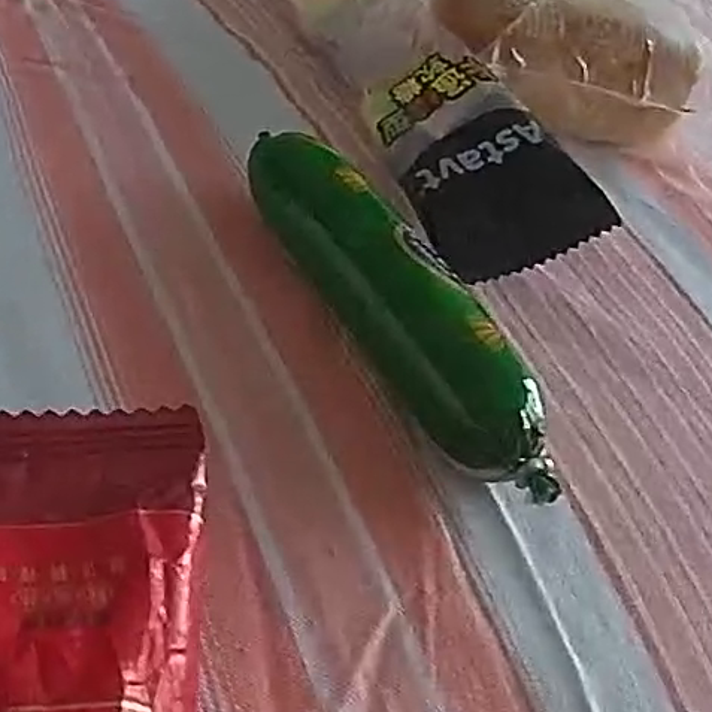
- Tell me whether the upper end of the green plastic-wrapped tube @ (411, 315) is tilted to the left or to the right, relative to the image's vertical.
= left
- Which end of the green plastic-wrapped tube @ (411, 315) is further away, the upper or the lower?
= upper
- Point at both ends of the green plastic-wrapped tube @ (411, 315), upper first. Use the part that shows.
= (261, 137) and (546, 505)
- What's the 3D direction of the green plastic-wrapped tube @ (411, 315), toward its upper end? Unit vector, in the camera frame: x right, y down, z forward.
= (-0.49, -0.69, 0.53)
